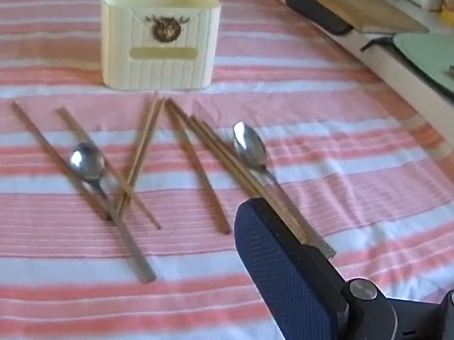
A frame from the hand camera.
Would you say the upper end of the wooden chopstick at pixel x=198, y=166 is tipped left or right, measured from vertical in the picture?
left

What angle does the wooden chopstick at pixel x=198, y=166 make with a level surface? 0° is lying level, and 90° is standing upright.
0°

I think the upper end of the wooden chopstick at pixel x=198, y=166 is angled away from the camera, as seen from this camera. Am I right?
yes

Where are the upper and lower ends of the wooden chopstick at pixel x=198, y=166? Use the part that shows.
x=166, y=99 and x=227, y=235

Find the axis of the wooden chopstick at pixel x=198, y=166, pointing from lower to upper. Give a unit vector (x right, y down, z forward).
[-0.35, -0.65, 0.67]

